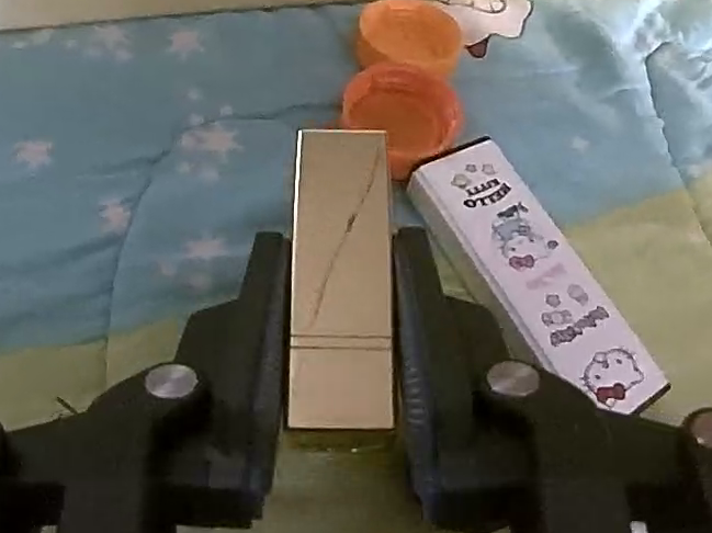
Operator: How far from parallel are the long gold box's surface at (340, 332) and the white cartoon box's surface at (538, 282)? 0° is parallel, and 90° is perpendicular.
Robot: 11°
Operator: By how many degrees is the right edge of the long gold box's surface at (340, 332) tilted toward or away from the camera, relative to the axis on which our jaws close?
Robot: toward the camera by 1°
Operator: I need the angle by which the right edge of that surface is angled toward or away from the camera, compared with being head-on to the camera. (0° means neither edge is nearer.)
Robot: toward the camera by 1°
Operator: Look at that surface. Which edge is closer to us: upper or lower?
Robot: the lower edge
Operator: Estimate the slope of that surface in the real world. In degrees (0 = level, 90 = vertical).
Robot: 12°
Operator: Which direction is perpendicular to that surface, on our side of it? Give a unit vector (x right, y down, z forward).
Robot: (0.00, -0.36, -0.93)
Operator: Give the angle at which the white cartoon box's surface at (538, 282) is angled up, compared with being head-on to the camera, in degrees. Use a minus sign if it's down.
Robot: 28
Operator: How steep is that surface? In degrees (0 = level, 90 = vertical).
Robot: 2°
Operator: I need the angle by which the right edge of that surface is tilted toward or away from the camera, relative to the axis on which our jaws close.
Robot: away from the camera by 7°
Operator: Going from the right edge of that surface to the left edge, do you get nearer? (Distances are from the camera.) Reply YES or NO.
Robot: YES
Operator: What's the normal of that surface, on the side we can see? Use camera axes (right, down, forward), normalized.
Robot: (0.15, -0.45, -0.88)
